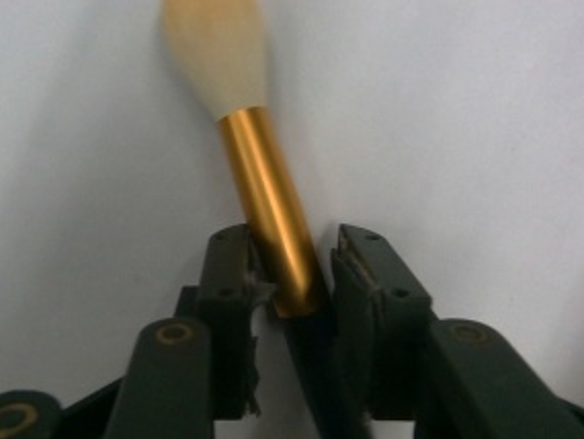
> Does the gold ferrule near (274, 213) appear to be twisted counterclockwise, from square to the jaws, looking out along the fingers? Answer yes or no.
Yes
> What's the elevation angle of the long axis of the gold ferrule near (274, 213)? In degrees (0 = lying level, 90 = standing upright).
0 deg
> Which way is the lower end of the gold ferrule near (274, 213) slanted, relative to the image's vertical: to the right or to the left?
Right
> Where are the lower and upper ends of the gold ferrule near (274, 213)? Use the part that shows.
(307, 314) and (239, 110)
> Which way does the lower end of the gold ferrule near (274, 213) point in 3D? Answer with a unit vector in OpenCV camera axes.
[0.32, 0.95, 0.01]
